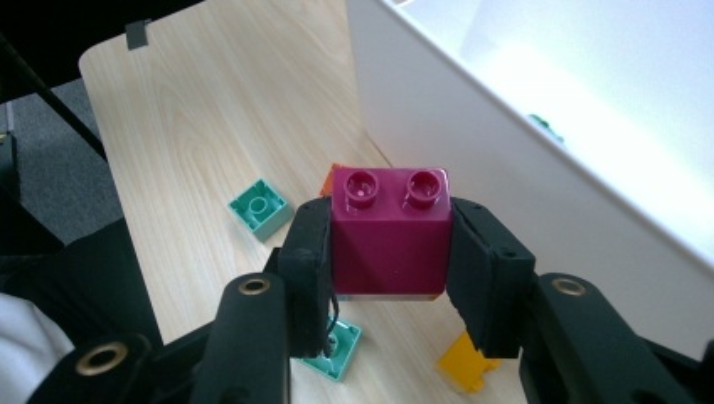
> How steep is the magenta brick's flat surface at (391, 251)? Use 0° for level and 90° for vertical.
48 deg.
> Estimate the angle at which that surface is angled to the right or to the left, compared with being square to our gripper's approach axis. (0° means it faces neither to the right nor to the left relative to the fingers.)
Left by 2 deg.
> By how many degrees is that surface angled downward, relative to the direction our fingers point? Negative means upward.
1
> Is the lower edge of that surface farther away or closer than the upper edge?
Farther away.
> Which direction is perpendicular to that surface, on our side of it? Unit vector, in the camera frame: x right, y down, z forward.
x=-0.04, y=0.33, z=-0.94
